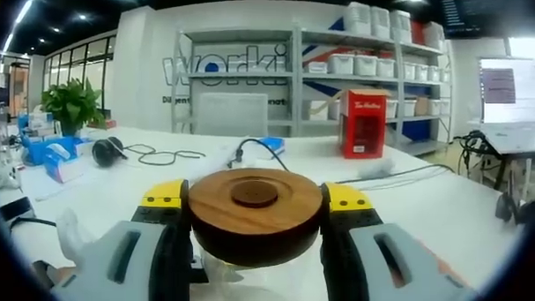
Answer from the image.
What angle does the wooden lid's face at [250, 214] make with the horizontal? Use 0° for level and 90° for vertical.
9°
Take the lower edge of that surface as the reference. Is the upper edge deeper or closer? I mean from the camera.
Deeper
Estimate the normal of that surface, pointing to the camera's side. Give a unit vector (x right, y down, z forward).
[0.02, -0.91, -0.42]
